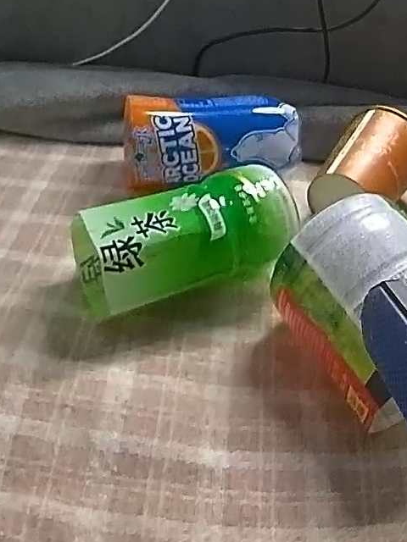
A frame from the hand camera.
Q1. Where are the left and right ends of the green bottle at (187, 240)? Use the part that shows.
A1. (78, 276) and (294, 201)

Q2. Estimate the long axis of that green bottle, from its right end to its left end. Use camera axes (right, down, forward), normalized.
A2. x=-0.87, y=0.33, z=-0.36

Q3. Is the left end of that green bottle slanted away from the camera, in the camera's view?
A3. No

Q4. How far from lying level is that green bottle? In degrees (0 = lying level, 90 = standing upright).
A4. 5°

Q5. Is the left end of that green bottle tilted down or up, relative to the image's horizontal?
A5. Down

